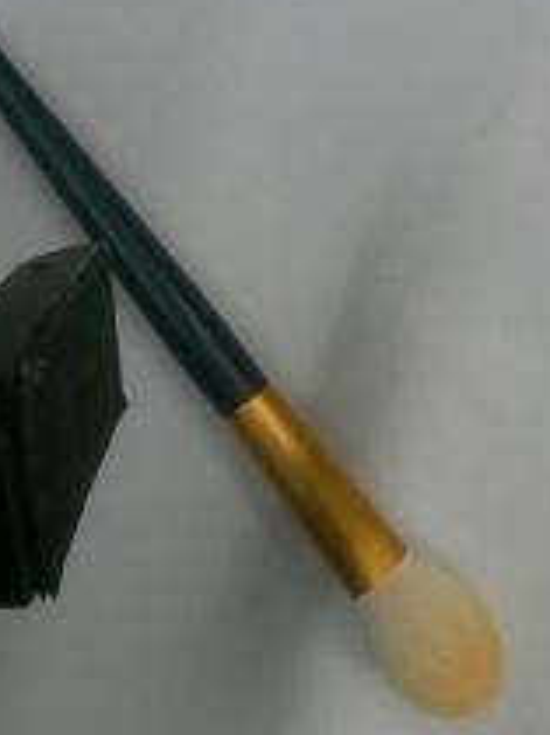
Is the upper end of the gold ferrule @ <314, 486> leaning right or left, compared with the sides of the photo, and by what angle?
left by 37°

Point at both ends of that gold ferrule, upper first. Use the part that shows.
<249, 400> and <382, 577>

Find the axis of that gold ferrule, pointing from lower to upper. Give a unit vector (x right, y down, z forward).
[-0.60, -0.80, -0.04]

